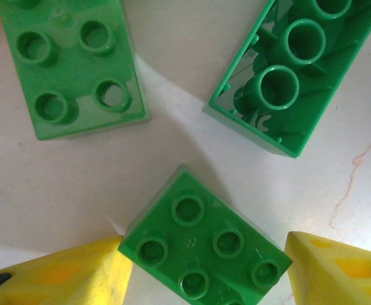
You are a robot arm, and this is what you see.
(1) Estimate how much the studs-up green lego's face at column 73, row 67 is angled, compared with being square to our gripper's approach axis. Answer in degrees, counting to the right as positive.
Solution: 8
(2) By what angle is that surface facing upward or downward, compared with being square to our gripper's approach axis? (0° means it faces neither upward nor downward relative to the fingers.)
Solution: 20 degrees upward.
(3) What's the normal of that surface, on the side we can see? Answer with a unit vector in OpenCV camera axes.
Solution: [0.04, 0.09, -0.99]
